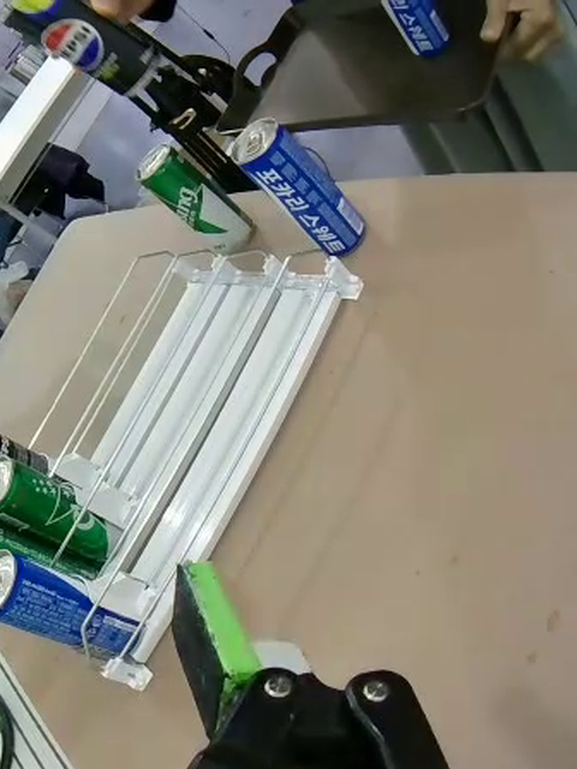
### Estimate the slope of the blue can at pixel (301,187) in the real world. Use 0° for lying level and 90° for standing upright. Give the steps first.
Ends: lower (355,248); upper (244,129)
Axis, upper to lower (right, down, forward): (0.58, 0.52, 0.63)
Up: (-0.55, -0.47, -0.69)
Result: 86°

